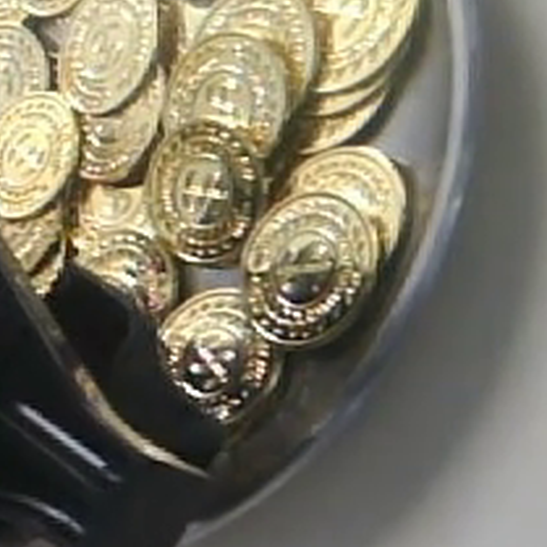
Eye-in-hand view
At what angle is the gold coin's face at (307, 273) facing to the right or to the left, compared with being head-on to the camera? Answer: 36° to the left
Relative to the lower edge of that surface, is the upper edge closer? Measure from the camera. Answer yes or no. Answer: No
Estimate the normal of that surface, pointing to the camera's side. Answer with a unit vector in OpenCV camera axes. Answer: (-0.60, -0.17, -0.78)
